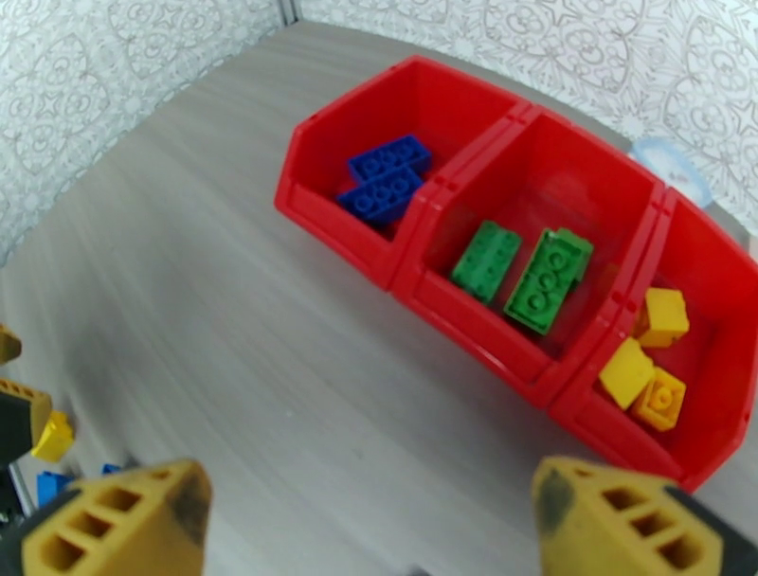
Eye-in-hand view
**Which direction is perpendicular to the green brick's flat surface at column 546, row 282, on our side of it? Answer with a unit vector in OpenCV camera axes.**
(-0.23, -0.33, -0.92)

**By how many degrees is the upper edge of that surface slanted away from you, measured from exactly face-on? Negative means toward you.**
20

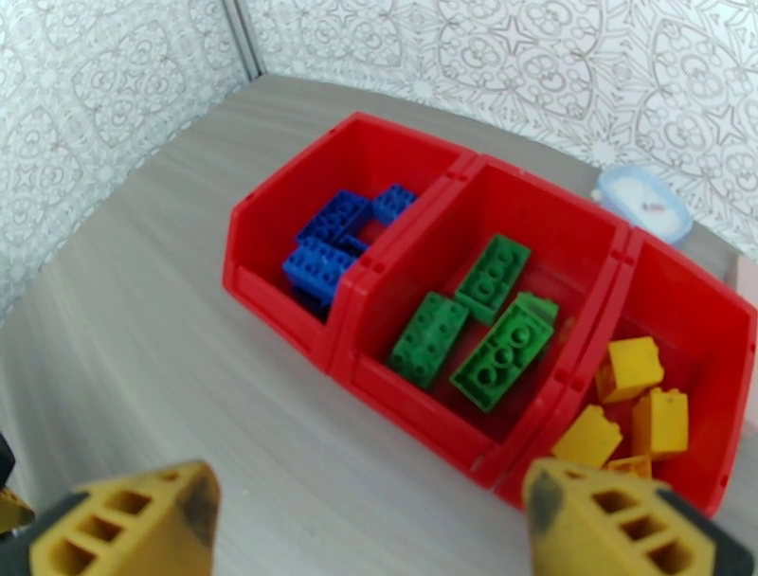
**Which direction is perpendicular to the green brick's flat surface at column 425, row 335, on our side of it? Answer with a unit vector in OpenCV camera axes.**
(-0.09, -0.52, -0.85)

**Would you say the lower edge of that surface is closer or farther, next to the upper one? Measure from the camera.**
Closer.

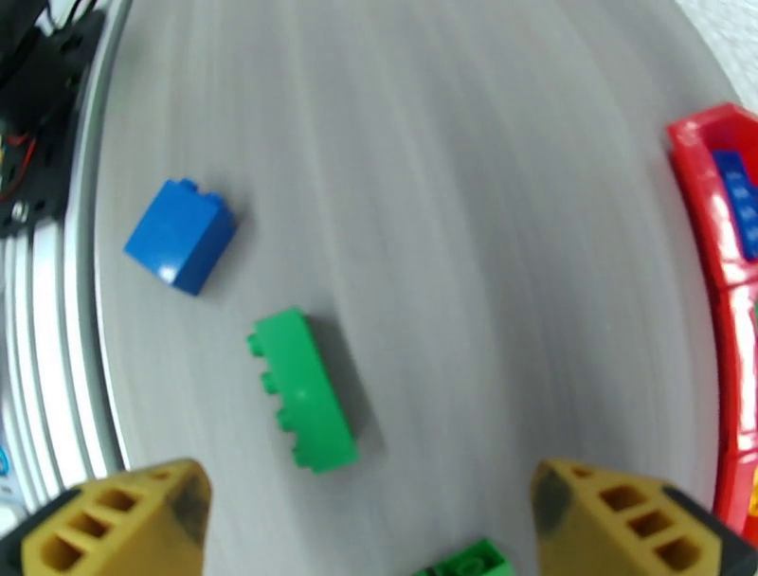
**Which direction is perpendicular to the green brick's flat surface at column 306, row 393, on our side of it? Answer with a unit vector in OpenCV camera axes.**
(0.12, -0.14, -0.98)

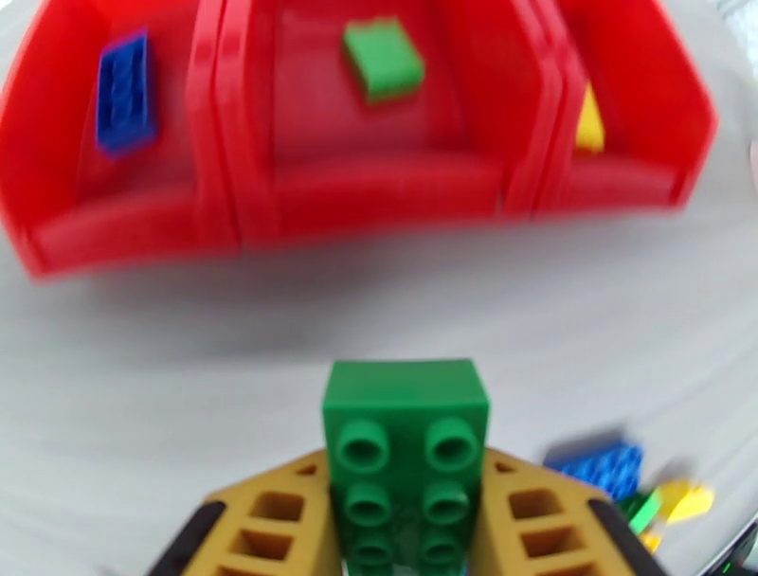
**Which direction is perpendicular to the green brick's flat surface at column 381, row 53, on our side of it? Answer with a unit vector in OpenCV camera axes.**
(0.19, -0.12, -0.97)

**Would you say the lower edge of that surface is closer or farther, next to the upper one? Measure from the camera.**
Closer.

